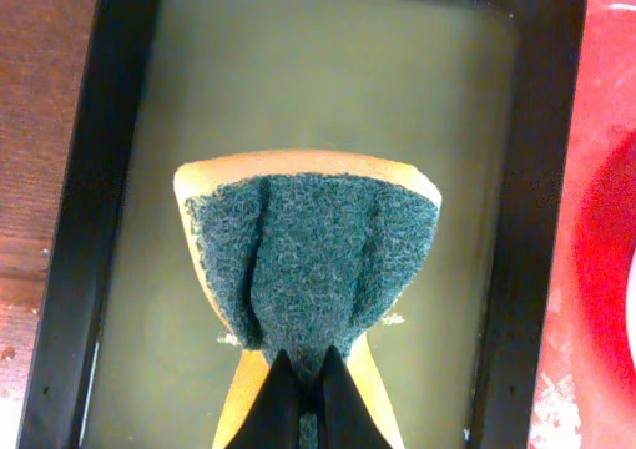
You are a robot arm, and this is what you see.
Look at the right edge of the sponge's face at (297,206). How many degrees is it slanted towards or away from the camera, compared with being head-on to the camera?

away from the camera by 5°

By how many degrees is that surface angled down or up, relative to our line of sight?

down by 6°

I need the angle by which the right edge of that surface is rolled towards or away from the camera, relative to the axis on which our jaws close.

away from the camera by 8°

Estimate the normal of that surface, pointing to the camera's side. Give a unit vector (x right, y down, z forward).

[0.14, 0.15, -0.98]

